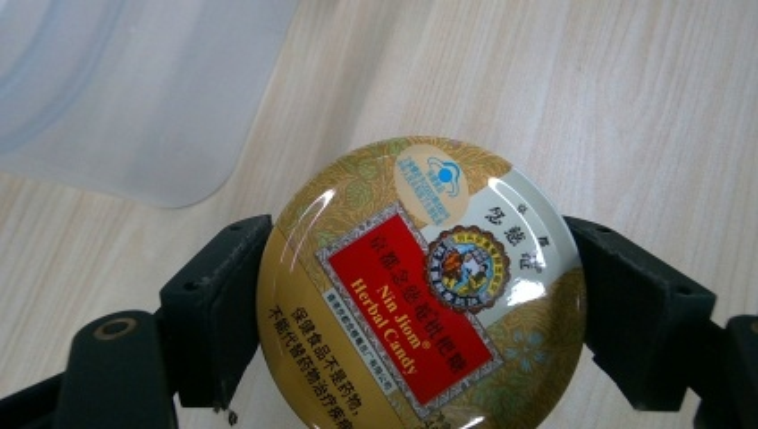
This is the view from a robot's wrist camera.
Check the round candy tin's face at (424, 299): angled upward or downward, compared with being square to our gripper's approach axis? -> up
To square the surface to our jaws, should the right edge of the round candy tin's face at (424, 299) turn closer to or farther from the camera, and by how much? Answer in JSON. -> {"turn": "farther", "degrees": 1}
